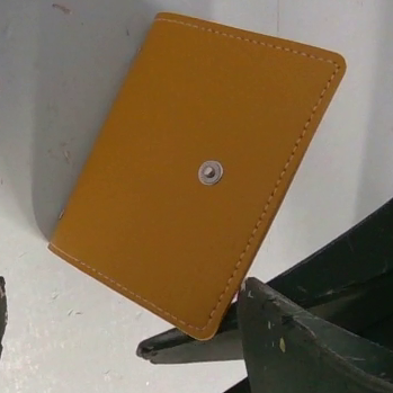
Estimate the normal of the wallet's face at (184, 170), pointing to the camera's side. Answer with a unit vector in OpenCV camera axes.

[-0.39, -0.25, -0.88]

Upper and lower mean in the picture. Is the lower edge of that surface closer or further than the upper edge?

Closer.

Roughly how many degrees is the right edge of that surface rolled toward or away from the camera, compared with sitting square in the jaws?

Toward by 31 deg.

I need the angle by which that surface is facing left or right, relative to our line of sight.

Left by 26 deg.

